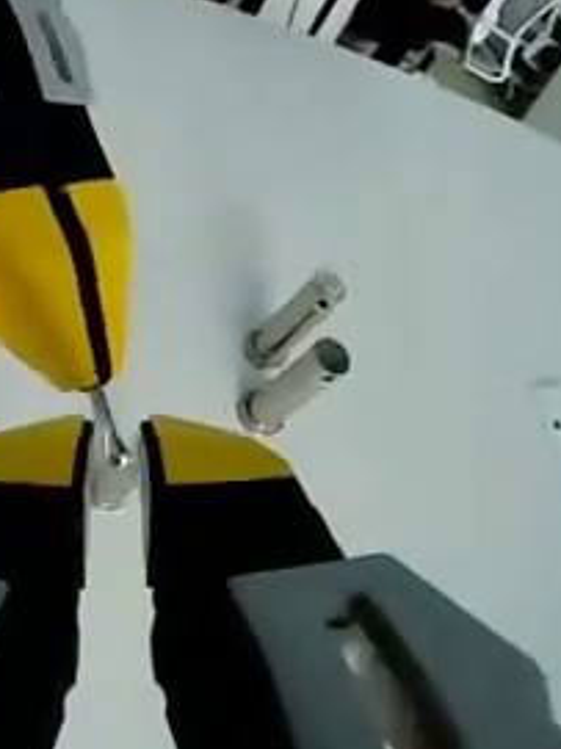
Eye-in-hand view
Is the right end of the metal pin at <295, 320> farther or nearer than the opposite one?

Nearer.

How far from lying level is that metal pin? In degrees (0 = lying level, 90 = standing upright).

88°.

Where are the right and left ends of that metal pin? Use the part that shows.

<339, 278> and <249, 360>

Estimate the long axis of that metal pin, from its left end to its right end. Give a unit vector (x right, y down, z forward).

(0.55, -0.43, -0.72)

